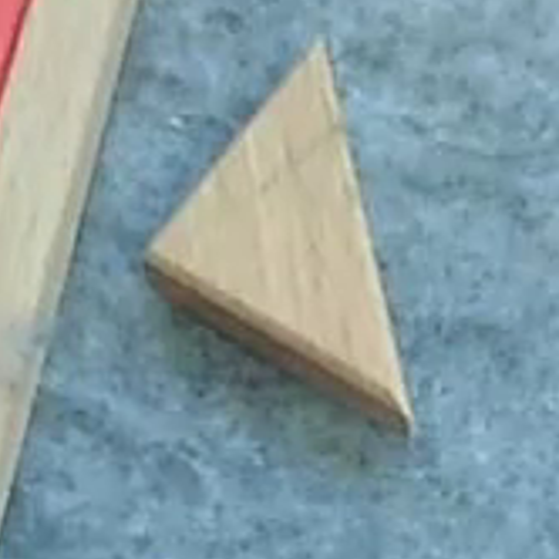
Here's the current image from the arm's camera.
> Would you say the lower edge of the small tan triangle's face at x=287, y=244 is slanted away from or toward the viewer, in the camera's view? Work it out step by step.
Normal (right, down, forward): x=-0.03, y=-0.44, z=-0.90
Result: toward the viewer
